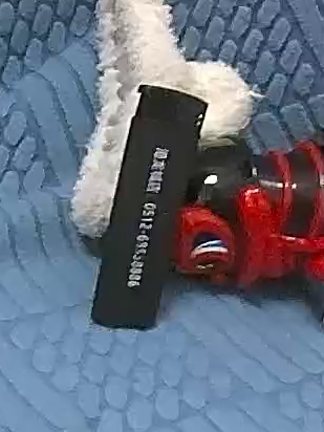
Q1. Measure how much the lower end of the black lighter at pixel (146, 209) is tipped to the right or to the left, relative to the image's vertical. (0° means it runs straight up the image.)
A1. 12° to the left

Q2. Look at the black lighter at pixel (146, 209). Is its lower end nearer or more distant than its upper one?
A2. more distant

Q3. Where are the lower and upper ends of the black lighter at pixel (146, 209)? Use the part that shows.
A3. (122, 330) and (173, 89)

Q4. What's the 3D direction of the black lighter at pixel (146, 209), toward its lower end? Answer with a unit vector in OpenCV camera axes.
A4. (-0.20, 0.97, 0.17)

